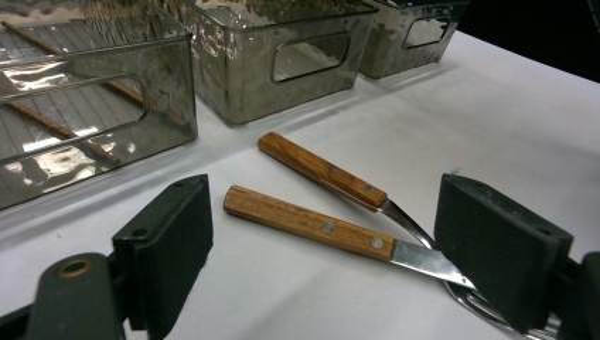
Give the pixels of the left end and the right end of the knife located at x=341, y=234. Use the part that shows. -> x=224, y=198 and x=475, y=276
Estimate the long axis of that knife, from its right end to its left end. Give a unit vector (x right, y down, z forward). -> (-0.95, -0.28, 0.11)
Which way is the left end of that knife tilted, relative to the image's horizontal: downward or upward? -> up
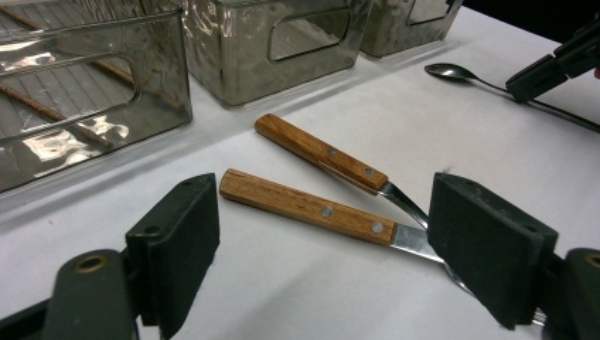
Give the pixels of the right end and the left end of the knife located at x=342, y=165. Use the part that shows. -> x=433, y=216 and x=257, y=118
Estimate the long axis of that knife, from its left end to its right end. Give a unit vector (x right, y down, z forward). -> (0.78, 0.47, -0.40)
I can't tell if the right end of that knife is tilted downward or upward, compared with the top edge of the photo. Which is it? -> down
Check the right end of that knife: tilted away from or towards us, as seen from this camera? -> towards
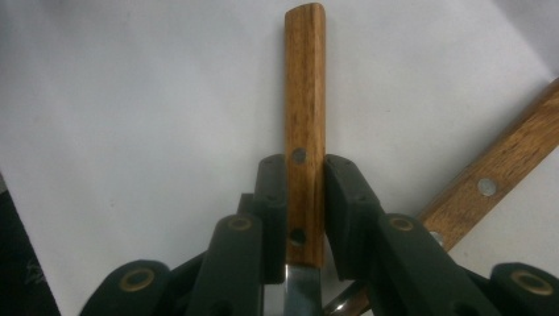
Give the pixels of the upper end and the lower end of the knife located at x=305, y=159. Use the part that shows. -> x=304, y=3 and x=305, y=315
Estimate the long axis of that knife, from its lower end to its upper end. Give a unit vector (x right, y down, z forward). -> (0.01, -0.99, 0.11)
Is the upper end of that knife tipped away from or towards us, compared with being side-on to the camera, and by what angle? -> 8 deg away
